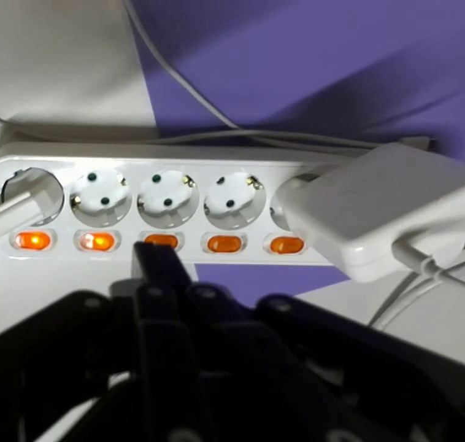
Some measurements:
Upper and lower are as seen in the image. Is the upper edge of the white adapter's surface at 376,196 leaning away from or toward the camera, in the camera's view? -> Away from the camera.
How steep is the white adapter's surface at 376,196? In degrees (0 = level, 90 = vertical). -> 90 deg.
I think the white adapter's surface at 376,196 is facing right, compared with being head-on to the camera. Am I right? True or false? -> False.
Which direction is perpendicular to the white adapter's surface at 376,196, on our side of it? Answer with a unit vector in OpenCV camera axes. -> (-0.36, -0.79, -0.50)
